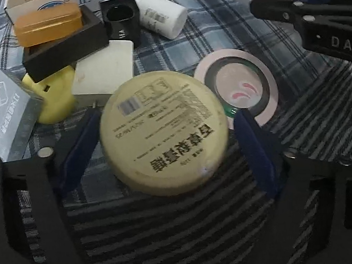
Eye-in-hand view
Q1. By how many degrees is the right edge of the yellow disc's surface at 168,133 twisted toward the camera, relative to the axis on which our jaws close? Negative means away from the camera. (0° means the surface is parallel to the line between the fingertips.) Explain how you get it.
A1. Normal (right, down, forward): (0.09, -0.27, -0.96)
Line between the fingertips: (1.00, -0.01, 0.05)
Result: -2

